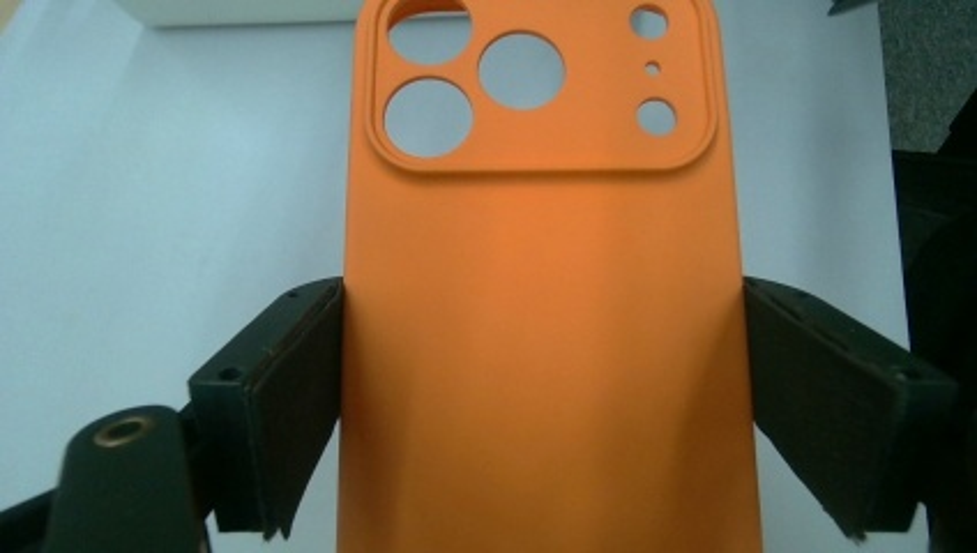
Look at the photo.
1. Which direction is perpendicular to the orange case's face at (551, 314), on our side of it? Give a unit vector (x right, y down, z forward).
x=0.00, y=-0.13, z=-0.99
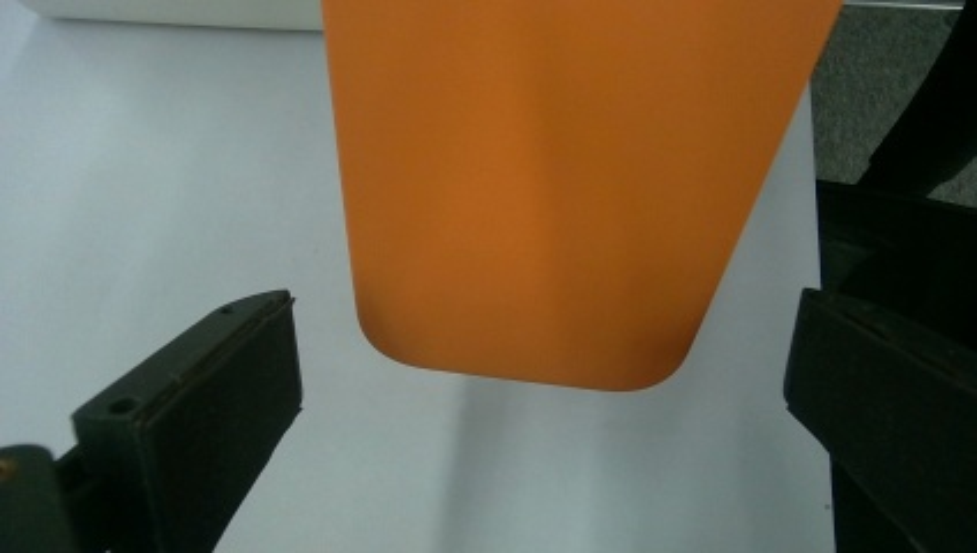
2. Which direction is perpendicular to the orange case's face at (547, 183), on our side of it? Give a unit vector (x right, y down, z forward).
x=-0.10, y=0.59, z=-0.80
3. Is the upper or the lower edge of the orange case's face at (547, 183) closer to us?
the upper edge
